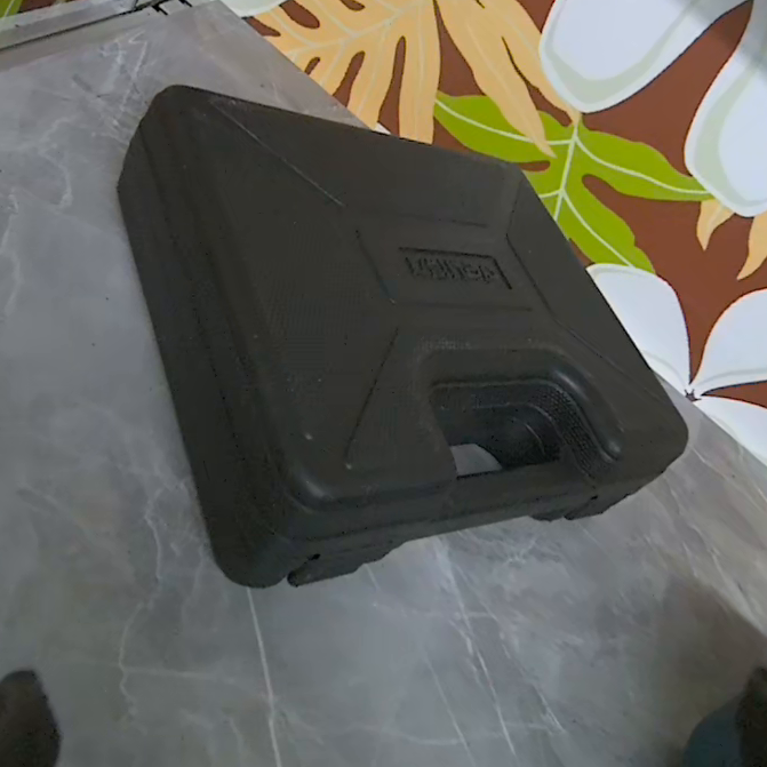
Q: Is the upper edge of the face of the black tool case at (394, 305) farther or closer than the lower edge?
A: Farther
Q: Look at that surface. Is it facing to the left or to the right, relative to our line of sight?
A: To the right
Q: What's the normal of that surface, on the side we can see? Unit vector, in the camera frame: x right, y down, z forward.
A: [0.52, -0.56, -0.64]
